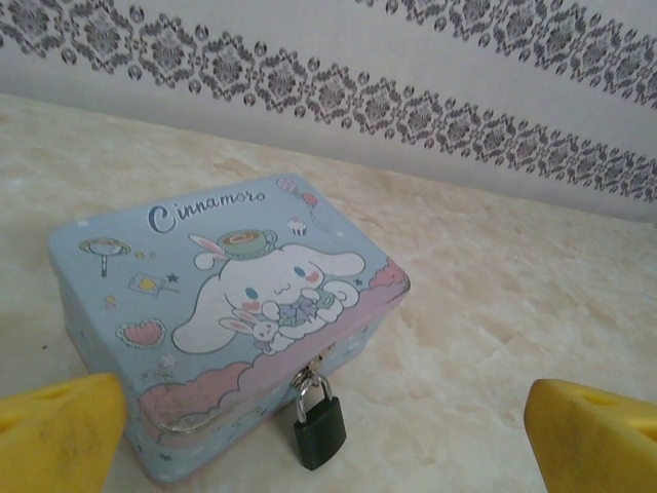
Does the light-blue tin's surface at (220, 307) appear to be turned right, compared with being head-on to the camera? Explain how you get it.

Normal (right, down, forward): (0.33, -0.70, -0.63)
Result: yes

